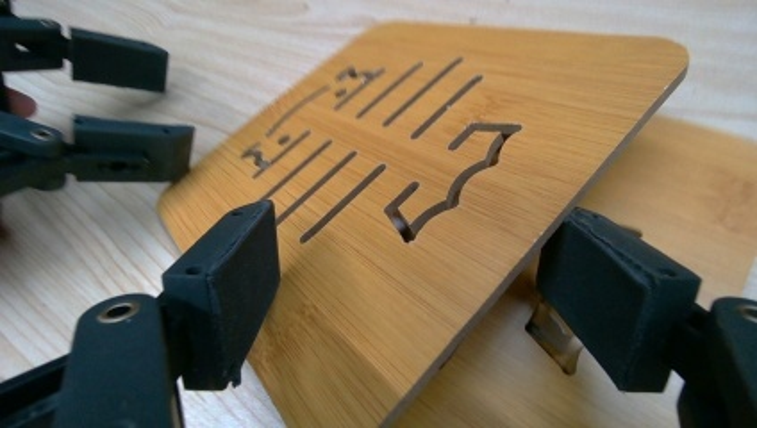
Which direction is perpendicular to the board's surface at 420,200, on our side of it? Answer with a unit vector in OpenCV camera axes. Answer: [-0.33, -0.58, -0.74]
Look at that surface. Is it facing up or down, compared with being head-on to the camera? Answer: up
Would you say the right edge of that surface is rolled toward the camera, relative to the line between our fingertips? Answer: yes
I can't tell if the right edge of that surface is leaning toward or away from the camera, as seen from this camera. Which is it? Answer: toward the camera
